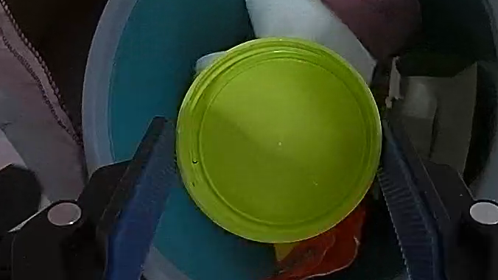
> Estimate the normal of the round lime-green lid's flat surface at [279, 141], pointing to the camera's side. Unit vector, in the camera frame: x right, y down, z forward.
x=-0.27, y=0.03, z=-0.96
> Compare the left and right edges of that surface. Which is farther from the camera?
The left edge.
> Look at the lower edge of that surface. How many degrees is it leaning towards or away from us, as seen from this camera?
2 degrees away from us.
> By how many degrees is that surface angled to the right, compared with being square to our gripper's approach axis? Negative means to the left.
-14
